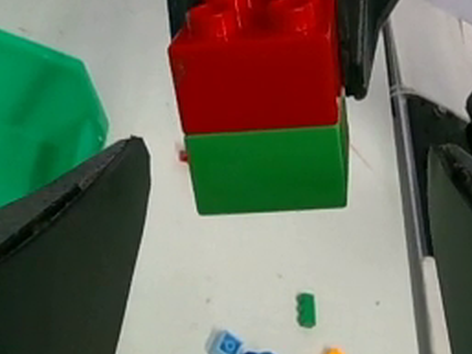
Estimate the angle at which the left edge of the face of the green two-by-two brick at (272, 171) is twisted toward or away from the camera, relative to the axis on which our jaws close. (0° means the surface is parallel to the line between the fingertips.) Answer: 1 degree toward.
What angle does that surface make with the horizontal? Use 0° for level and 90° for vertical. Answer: 77 degrees.
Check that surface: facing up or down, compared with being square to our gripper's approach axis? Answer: Up.
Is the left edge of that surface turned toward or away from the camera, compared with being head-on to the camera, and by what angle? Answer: 4 degrees away.
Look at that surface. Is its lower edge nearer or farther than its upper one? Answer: Farther.
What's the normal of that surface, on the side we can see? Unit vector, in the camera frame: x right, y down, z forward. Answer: x=-0.09, y=0.62, z=-0.78
